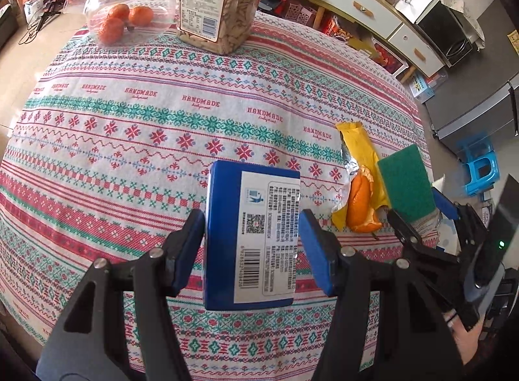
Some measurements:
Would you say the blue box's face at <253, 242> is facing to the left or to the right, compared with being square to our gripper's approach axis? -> right
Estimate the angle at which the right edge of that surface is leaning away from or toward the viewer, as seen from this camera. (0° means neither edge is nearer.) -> away by 18°
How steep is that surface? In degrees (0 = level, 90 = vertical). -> 3°
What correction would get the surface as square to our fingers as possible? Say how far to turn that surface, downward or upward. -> turn it down by 32°
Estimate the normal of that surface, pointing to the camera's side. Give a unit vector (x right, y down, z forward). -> x=0.33, y=-0.15, z=-0.93
